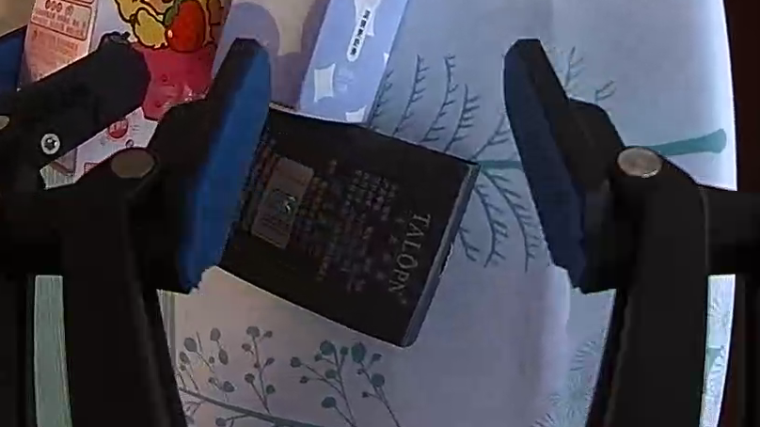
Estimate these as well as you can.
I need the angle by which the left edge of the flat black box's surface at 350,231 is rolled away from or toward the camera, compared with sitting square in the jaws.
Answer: 16° away
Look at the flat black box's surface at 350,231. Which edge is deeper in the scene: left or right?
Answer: Left
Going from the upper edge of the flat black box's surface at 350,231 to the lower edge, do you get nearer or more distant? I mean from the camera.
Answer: More distant
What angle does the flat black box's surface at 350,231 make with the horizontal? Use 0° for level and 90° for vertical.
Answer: 9°
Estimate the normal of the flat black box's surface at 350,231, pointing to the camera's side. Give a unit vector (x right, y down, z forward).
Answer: [-0.28, 0.15, -0.95]
